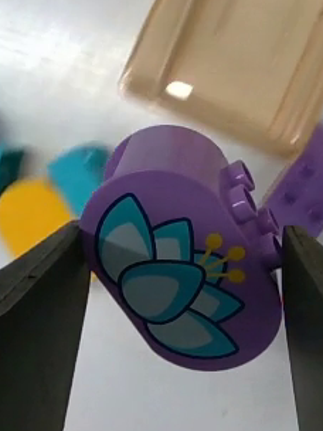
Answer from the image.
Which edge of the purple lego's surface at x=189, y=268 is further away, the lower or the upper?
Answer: The lower edge
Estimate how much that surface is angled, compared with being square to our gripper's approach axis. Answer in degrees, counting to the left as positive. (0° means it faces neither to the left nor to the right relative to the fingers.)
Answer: 1
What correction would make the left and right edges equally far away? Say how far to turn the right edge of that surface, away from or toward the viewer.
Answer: Turn it away from the viewer by 4°
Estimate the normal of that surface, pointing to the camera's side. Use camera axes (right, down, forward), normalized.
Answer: (-0.10, 0.48, -0.87)
